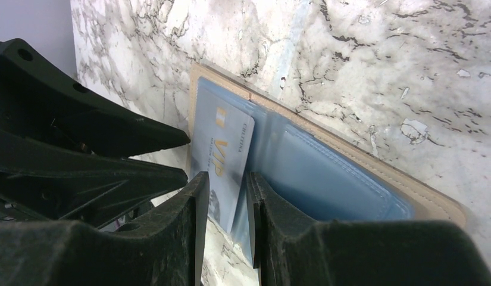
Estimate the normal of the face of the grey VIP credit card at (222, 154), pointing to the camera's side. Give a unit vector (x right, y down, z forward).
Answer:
x=-0.74, y=0.15, z=-0.66
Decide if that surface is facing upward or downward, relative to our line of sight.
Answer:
down
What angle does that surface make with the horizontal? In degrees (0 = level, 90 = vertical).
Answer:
2°
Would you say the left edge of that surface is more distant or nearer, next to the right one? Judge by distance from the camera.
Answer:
more distant
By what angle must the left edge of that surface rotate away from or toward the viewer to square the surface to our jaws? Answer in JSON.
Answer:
{"turn": "toward", "degrees": 49}
